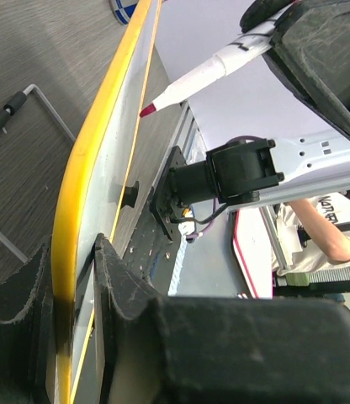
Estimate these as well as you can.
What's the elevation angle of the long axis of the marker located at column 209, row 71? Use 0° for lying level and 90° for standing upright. 65 degrees
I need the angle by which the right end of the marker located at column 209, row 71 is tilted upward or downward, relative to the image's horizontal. 33 degrees upward
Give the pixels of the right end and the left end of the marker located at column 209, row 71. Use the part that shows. column 296, row 14 and column 140, row 117
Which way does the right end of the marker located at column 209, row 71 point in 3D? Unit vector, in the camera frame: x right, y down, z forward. x=0.86, y=-0.51, z=-0.01
